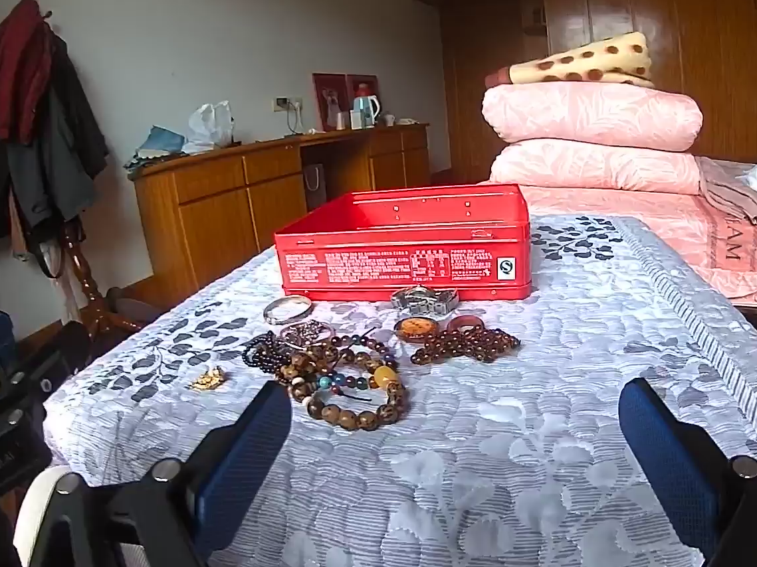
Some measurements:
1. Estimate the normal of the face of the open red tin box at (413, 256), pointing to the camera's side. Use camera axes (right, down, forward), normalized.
(-0.27, 0.37, -0.89)
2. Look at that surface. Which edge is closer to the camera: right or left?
the right edge
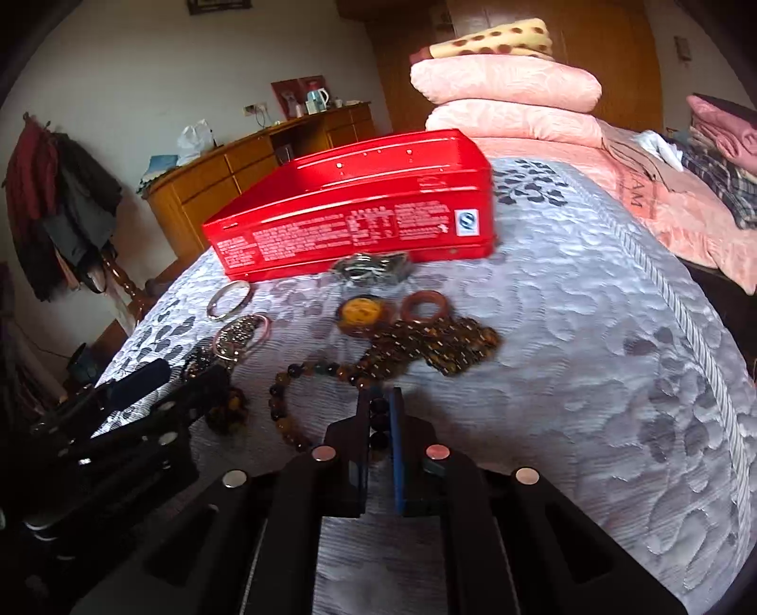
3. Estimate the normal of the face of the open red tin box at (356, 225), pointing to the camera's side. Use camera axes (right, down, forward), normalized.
(-0.14, 0.65, -0.74)
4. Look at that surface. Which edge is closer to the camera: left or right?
the right edge
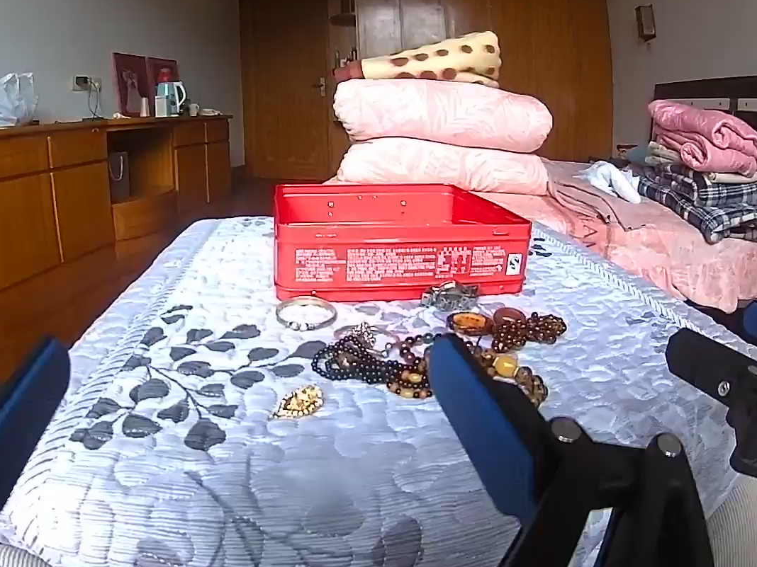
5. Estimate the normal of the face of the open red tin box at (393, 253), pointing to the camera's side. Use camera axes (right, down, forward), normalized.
(0.22, 0.35, -0.91)
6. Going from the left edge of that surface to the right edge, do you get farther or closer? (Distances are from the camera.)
farther
